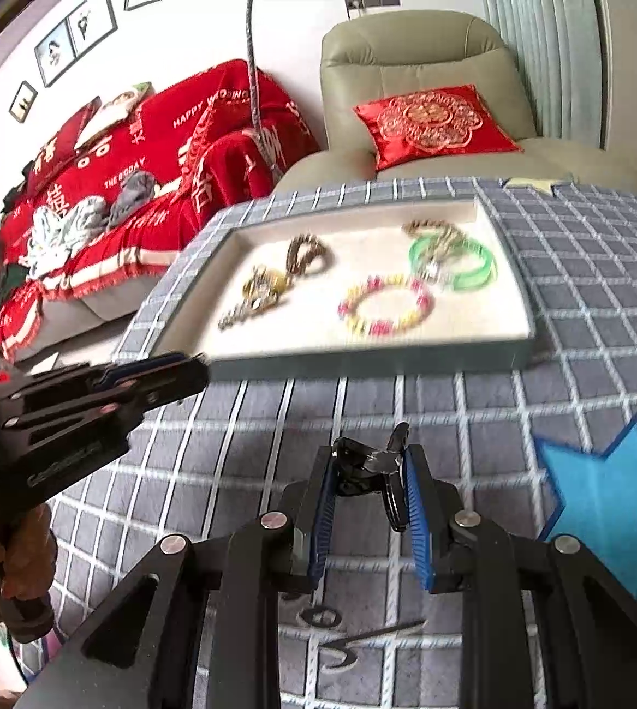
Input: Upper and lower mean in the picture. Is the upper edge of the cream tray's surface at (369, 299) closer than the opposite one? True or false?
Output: false
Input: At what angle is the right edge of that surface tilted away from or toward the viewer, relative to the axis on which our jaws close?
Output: toward by 10 degrees
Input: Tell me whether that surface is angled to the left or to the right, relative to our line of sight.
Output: left
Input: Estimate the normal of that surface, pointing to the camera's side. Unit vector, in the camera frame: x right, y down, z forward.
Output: [-0.27, -0.64, -0.72]
